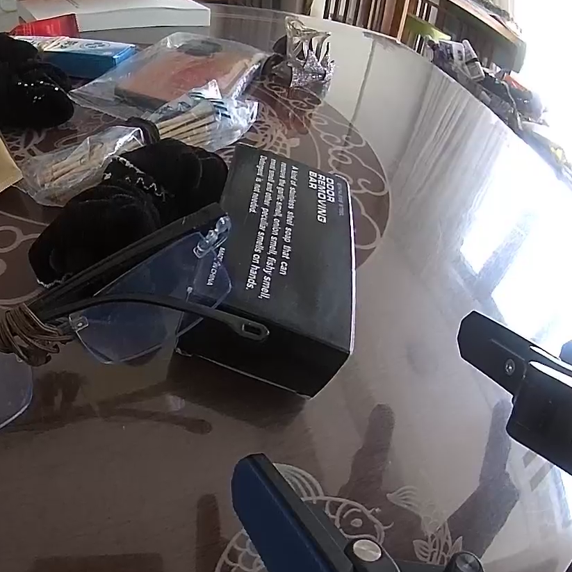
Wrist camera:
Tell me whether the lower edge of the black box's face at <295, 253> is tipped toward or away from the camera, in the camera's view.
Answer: Toward
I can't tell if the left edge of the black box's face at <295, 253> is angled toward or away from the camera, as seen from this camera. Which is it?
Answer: Toward
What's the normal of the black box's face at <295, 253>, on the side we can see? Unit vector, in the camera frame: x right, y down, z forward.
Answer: [0.35, -0.63, -0.69]
